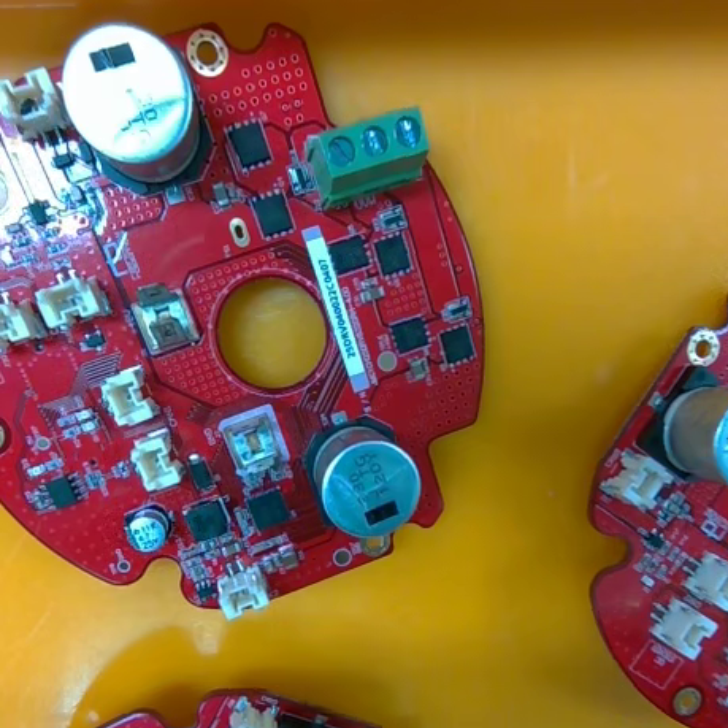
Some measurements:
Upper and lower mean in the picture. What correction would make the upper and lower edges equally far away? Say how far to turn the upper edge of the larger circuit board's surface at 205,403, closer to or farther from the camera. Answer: Turn it 7° farther from the camera
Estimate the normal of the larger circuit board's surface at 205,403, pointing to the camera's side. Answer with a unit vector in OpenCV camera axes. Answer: (0.20, 0.06, -0.98)
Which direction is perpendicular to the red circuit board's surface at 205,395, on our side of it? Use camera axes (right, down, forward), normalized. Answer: (0.19, 0.06, -0.98)
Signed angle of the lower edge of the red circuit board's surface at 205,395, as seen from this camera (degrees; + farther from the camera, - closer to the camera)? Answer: 6
